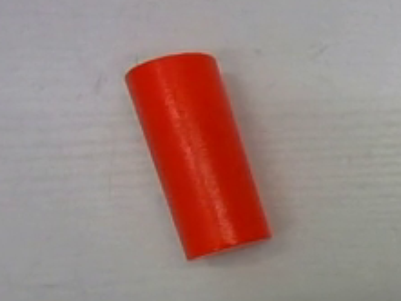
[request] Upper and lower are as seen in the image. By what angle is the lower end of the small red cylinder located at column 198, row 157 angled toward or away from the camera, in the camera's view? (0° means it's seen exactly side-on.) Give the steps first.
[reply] Ends: lower column 229, row 249; upper column 164, row 56
Axis, upper to lower (right, down, forward): [0.27, 0.95, -0.14]
Result: 8 degrees toward the camera
